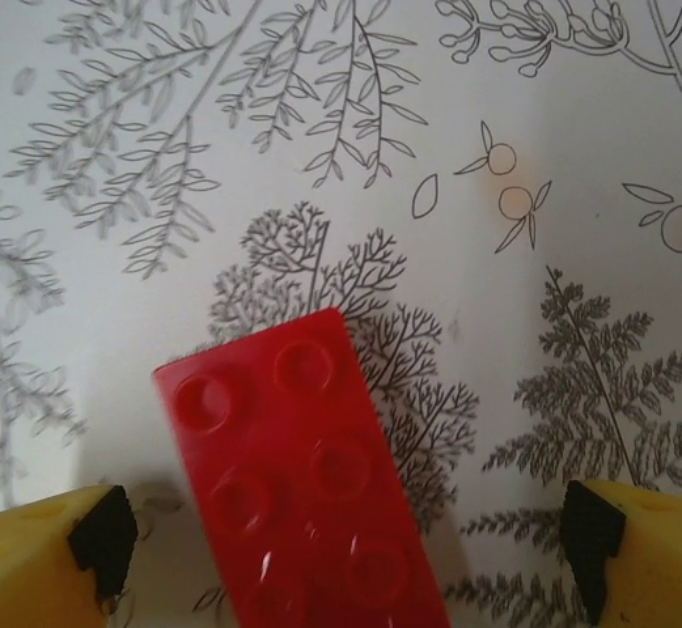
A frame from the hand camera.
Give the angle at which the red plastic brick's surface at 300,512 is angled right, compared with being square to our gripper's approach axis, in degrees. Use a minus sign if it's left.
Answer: 0
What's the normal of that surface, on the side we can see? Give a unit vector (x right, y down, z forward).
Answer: [-0.01, 0.01, -1.00]
